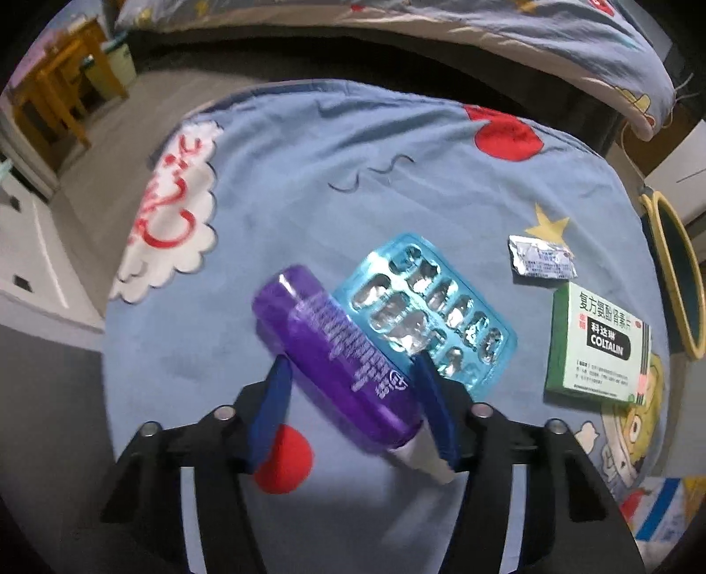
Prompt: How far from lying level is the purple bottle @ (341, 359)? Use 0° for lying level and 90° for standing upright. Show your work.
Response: Ends: lower (412, 437); upper (274, 277)
Axis, upper to lower (right, down, forward): x=0.65, y=0.75, z=-0.14
Up: x=0.09, y=-0.31, z=-0.95
Result: 3°

